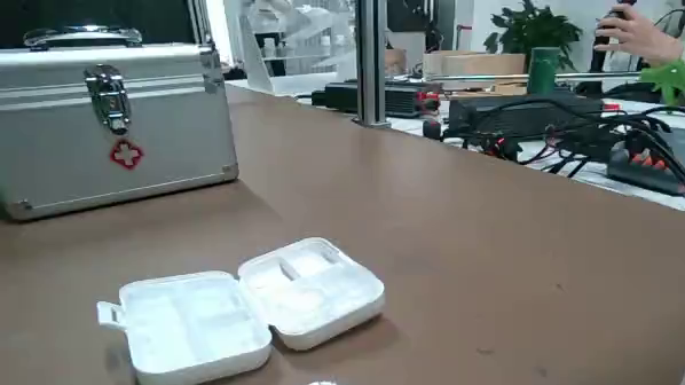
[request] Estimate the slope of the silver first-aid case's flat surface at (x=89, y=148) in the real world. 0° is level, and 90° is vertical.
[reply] 90 degrees.
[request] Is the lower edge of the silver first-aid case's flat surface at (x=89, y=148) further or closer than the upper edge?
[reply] Further.
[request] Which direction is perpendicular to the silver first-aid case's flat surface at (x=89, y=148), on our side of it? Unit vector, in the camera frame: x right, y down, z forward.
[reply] x=0.49, y=0.27, z=-0.83
